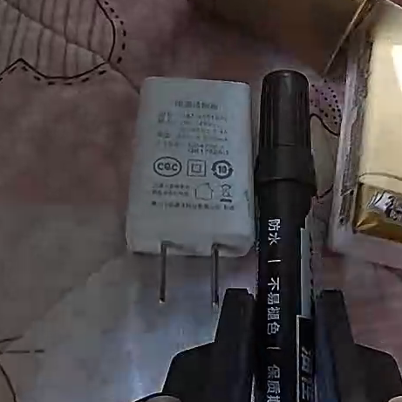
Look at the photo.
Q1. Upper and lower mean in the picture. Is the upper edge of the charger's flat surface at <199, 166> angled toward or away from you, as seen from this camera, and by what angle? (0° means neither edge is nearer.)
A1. away from me by 22 deg

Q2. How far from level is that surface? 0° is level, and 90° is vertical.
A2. 6 deg

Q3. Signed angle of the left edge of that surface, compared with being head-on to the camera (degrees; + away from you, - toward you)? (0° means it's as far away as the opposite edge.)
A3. -4

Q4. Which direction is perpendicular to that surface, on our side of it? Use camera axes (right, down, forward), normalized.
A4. x=0.06, y=-0.32, z=-0.95

